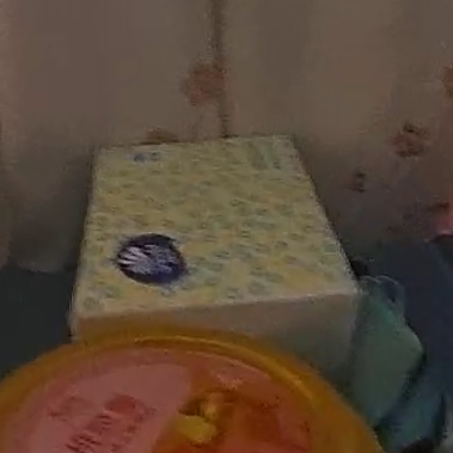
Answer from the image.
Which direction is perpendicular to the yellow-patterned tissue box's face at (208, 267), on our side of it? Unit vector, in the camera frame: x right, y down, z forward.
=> x=-0.01, y=-0.85, z=-0.53
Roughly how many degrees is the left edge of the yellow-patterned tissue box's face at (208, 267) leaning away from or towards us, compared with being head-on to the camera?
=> Away by 2 deg
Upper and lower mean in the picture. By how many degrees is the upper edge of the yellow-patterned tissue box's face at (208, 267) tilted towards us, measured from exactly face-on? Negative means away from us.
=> -55
